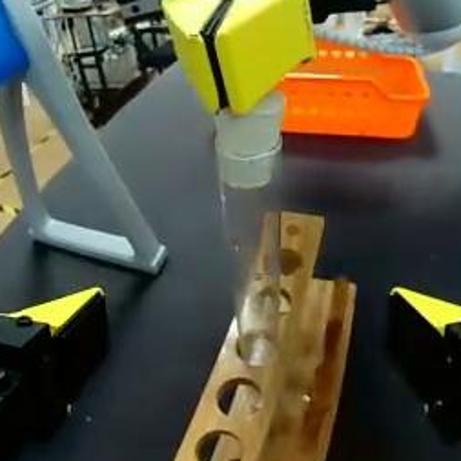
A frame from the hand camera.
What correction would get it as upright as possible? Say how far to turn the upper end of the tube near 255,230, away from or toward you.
Turn it toward me by 2°.
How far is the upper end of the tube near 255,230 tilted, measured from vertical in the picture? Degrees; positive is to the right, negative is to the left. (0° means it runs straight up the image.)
-4
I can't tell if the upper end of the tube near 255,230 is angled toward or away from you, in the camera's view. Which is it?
Toward me.
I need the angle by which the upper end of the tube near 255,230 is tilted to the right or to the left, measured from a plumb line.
To the right by 2°.
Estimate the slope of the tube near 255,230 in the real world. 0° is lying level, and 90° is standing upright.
87°.
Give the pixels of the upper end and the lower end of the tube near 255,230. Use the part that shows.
246,95 and 263,365
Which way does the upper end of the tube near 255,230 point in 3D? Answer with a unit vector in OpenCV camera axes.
x=-0.09, y=-0.73, z=-0.68
